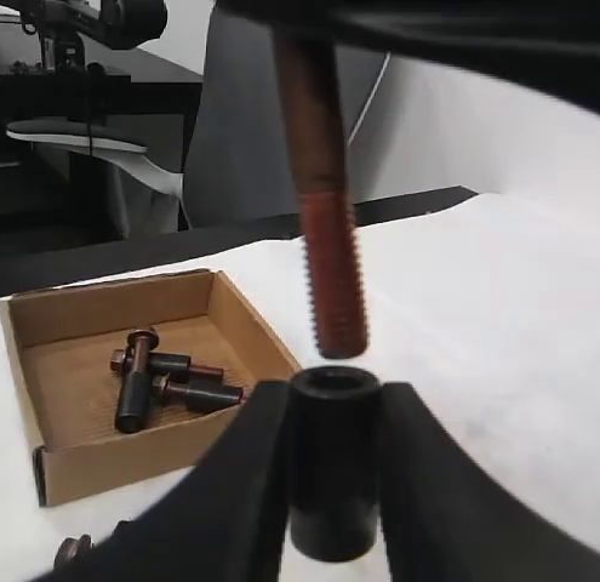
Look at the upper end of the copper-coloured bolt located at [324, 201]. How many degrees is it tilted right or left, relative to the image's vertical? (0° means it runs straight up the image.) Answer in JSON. {"direction": "left", "degrees": 8}
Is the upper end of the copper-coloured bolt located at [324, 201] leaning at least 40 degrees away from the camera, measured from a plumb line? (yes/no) no
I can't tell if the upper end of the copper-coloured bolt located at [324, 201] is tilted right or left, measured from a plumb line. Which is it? left
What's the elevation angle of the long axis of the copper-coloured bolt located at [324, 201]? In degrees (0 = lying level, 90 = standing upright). 67 degrees
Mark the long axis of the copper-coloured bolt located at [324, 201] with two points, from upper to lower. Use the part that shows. [302, 33] and [345, 359]
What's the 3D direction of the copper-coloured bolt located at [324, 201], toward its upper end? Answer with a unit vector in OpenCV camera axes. x=-0.14, y=-0.97, z=-0.19
